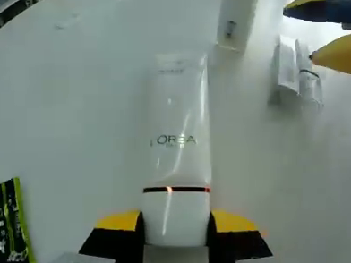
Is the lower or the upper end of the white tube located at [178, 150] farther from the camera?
the upper end
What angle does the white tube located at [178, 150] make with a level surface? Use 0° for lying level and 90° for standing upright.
1 degree
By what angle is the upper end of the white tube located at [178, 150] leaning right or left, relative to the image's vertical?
0 degrees
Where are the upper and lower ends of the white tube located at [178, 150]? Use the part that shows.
[179, 53] and [177, 246]
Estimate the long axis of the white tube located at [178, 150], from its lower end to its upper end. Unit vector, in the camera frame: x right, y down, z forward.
[0.02, -0.84, 0.53]
